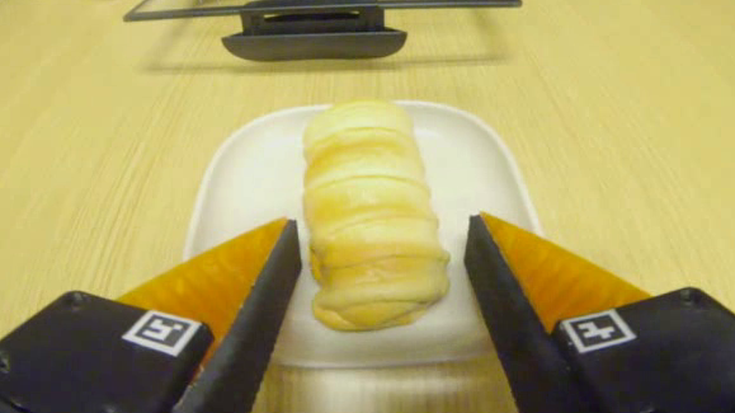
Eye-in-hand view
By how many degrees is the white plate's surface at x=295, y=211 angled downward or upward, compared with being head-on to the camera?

29° up

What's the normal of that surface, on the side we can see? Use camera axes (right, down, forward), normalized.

[-0.04, -0.49, -0.87]

